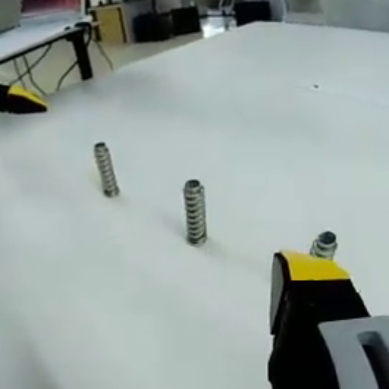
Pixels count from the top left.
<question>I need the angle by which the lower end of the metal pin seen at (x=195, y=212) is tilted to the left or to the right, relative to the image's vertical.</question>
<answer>4 deg to the right</answer>
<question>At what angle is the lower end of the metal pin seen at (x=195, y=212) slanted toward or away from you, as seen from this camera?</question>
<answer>41 deg away from me</answer>
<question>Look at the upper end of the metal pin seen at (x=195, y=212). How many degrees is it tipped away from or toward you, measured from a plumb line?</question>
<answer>0 deg</answer>
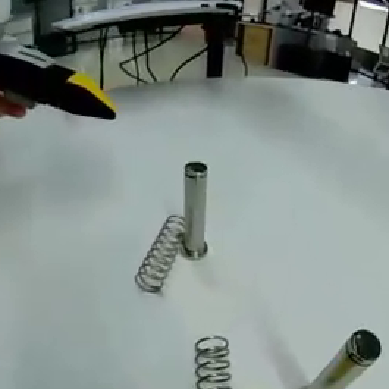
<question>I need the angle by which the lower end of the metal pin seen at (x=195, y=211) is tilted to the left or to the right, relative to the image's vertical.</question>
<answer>1 deg to the left</answer>
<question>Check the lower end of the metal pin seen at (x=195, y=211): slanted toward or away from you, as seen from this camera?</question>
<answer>away from me</answer>
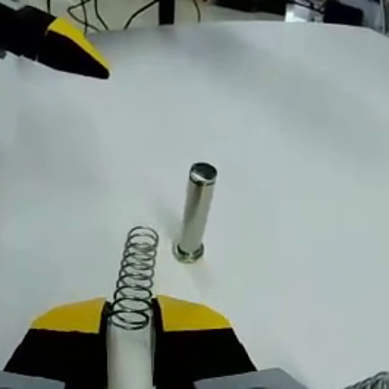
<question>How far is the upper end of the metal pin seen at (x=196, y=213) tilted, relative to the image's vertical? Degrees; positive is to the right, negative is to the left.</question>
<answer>11</answer>
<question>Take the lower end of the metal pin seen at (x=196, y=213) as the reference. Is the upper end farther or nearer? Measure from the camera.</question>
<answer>nearer</answer>
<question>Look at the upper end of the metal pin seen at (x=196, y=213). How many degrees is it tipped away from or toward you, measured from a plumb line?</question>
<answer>1 deg toward me</answer>
